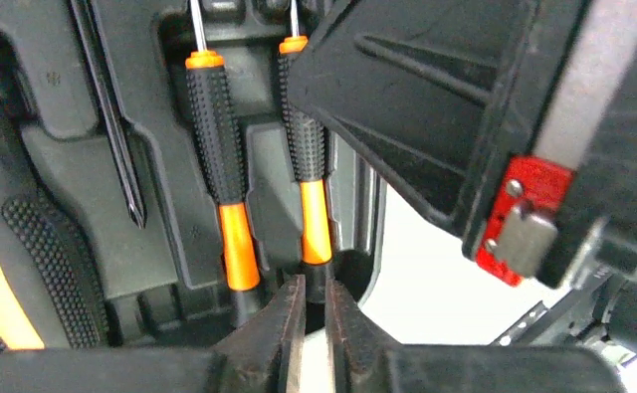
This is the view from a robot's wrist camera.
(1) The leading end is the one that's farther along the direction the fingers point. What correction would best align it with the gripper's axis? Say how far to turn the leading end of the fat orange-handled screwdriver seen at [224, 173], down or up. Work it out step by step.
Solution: Ends: upper [192, 0]; lower [253, 321]
Axis, lower to upper (right, down, forward): x=-0.09, y=-0.95, z=-0.31
Fingers: x=0.01, y=-0.70, z=0.72
Result: Turn it 64° down
